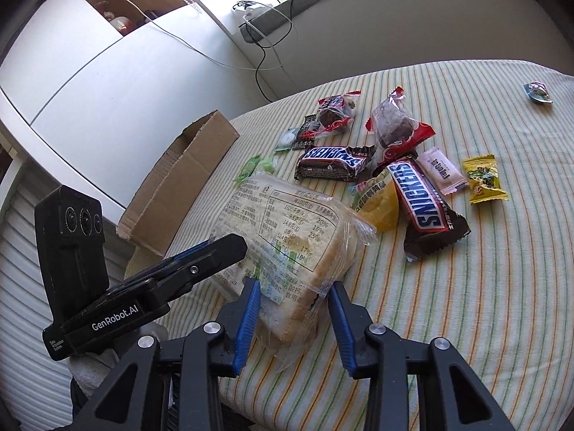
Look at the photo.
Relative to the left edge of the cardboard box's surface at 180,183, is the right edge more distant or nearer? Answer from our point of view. More distant
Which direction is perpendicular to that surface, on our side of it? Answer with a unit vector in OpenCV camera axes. x=0.81, y=0.10, z=-0.58
